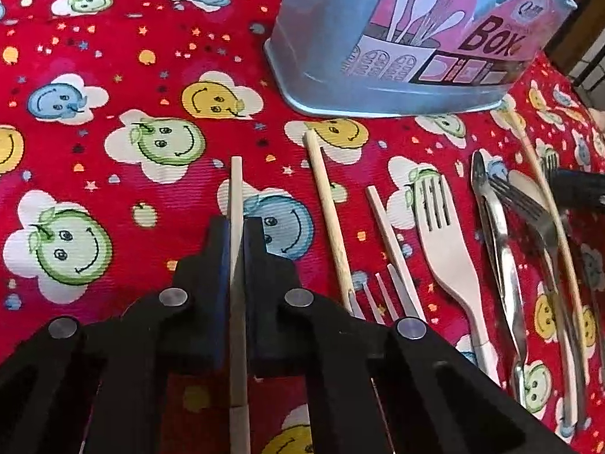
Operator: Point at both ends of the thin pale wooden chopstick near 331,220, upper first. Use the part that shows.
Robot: 308,129 and 351,311
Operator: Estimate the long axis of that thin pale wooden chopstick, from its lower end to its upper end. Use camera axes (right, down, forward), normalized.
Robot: (-0.20, -0.95, 0.25)
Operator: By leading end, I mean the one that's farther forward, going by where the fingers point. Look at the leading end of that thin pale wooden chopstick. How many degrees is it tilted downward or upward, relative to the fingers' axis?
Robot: upward by 43 deg
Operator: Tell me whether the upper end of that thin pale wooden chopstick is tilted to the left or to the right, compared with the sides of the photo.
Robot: to the left
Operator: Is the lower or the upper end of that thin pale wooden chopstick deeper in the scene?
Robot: the upper end
